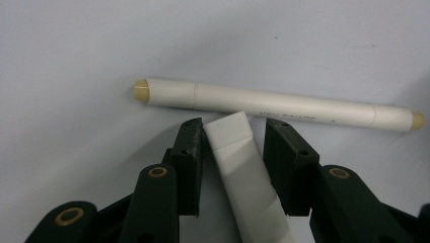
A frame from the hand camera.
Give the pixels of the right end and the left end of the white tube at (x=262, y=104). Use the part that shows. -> (x=424, y=122) and (x=135, y=89)
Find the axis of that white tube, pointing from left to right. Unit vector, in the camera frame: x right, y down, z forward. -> x=0.99, y=0.11, z=0.05
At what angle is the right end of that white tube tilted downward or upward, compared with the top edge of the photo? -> downward by 6 degrees
